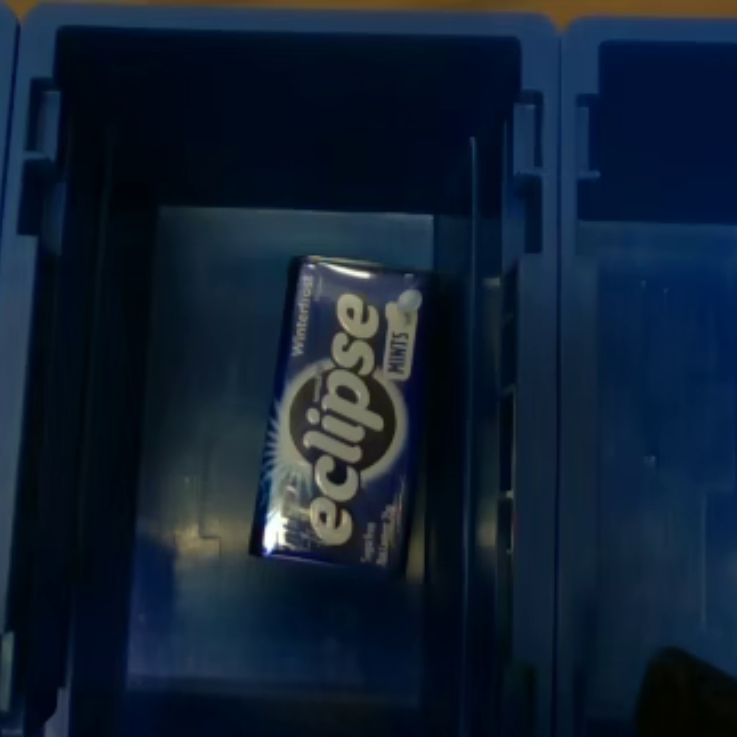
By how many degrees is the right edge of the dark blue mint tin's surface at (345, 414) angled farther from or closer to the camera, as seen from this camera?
Farther by 1°.
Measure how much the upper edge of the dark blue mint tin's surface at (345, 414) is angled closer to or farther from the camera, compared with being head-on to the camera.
Farther by 6°.
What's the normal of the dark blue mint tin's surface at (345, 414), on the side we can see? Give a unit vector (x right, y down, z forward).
(0.05, -0.17, -0.98)
